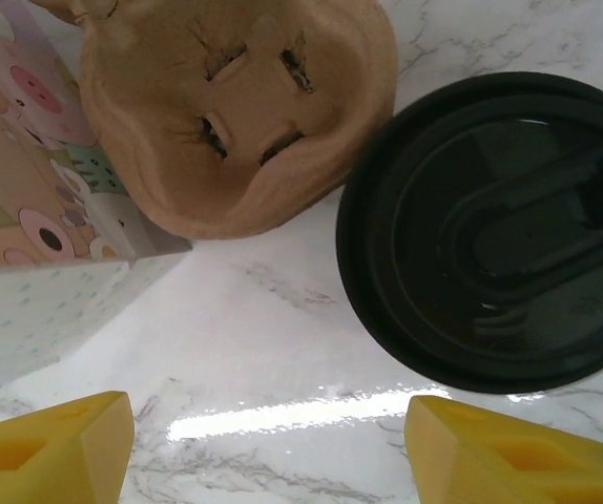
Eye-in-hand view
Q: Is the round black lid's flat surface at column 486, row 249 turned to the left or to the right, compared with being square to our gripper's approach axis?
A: to the left
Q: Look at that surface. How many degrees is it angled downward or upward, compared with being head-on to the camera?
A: downward by 5°
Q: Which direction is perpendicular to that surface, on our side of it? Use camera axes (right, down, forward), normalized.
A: x=-0.20, y=0.09, z=-0.98
